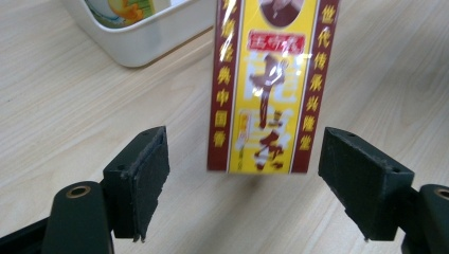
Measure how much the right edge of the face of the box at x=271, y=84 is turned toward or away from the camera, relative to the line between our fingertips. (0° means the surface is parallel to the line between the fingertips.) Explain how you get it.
Normal (right, down, forward): x=0.04, y=0.21, z=-0.98
Line between the fingertips: x=1.00, y=0.00, z=0.00
Result: 2° away from the camera
